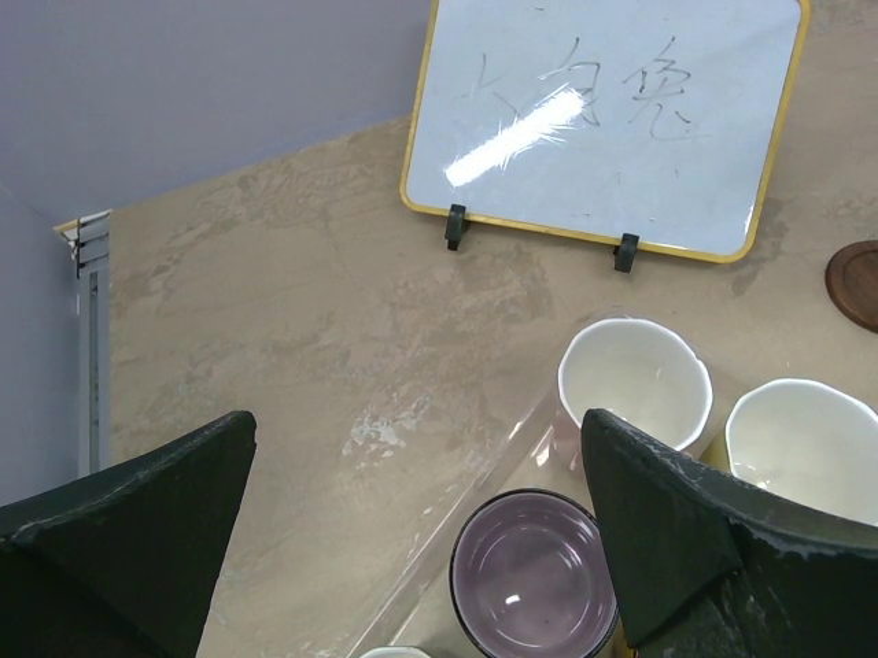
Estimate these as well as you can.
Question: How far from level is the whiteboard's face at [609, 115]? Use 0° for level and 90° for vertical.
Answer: 33 degrees.

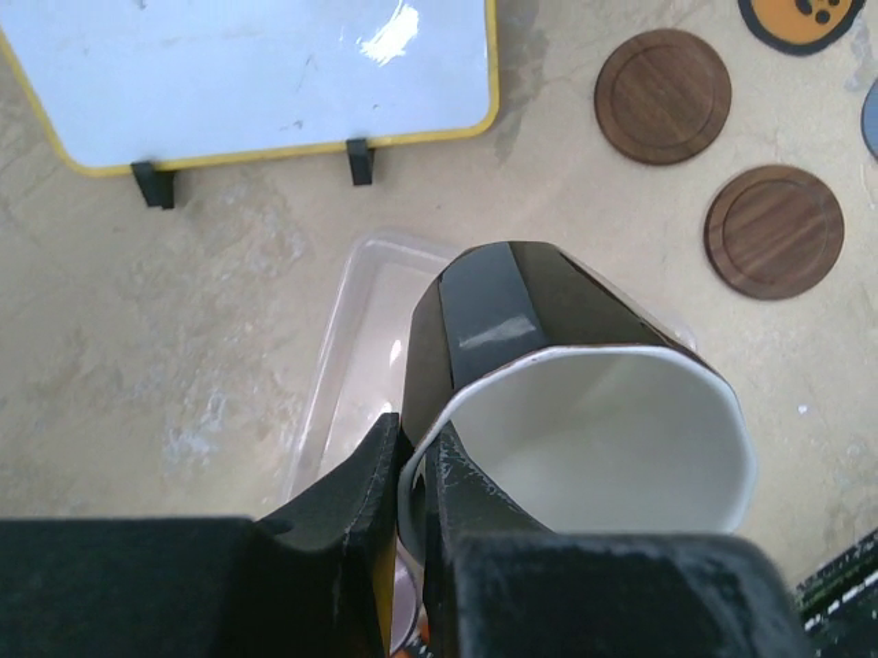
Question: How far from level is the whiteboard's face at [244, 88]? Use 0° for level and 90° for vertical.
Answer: 33 degrees.

